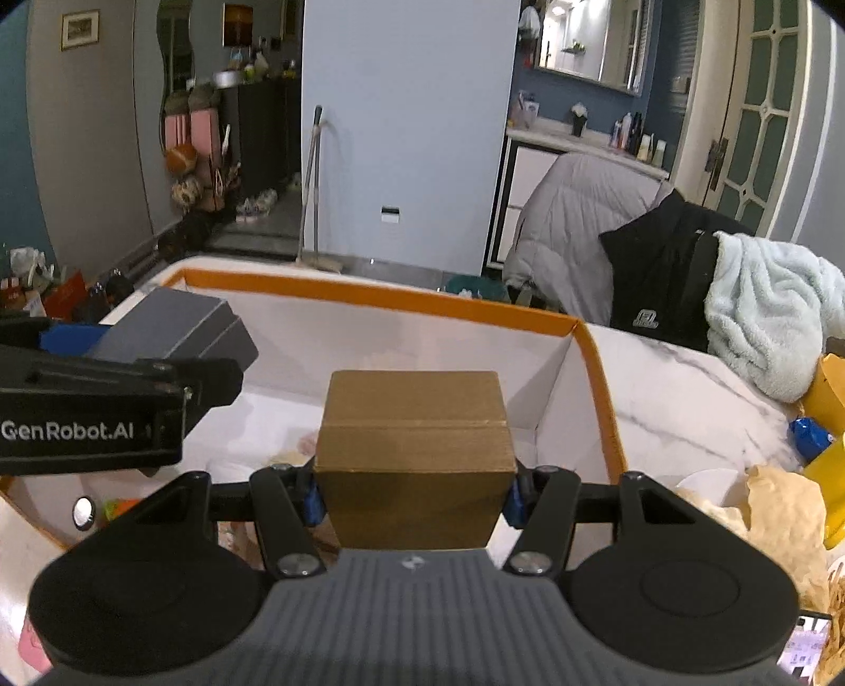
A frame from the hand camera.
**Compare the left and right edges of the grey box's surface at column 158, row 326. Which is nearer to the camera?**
right

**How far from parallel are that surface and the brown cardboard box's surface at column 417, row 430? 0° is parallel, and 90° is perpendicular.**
10°

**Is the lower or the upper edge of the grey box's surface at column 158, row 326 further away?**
upper

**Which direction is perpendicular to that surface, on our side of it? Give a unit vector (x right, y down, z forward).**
(-0.15, -0.72, -0.67)

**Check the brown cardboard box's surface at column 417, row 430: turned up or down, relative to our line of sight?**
up

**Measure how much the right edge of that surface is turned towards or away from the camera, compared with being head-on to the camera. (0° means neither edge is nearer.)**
1° away

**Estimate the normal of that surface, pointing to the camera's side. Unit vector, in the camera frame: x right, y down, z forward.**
(0.03, -0.75, -0.66)

